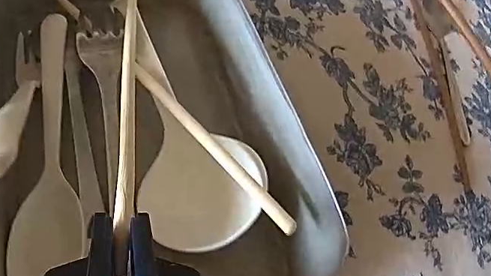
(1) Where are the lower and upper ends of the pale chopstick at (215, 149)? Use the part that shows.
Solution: (294, 231) and (134, 67)
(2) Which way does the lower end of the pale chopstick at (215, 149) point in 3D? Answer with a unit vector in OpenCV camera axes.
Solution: (0.65, 0.61, -0.46)
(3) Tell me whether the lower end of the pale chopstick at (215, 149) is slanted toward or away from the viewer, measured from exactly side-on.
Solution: toward the viewer
